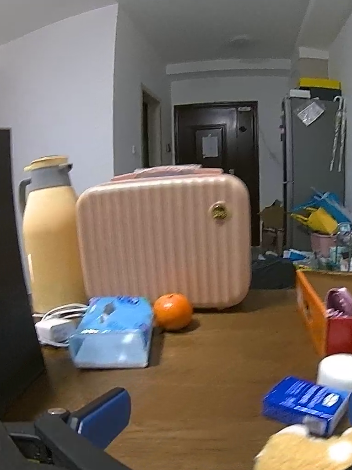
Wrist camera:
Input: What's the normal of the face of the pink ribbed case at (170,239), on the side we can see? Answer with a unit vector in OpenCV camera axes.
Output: x=-0.16, y=0.15, z=-0.98
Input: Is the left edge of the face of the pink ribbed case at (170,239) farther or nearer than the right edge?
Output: farther
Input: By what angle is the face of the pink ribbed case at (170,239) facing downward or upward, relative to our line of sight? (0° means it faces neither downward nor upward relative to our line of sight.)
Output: 10 degrees down
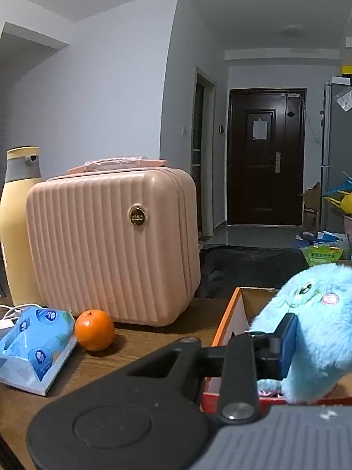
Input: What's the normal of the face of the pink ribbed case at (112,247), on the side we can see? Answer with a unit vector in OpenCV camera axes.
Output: x=-0.35, y=0.23, z=-0.91
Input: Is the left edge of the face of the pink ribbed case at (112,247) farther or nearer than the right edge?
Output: farther
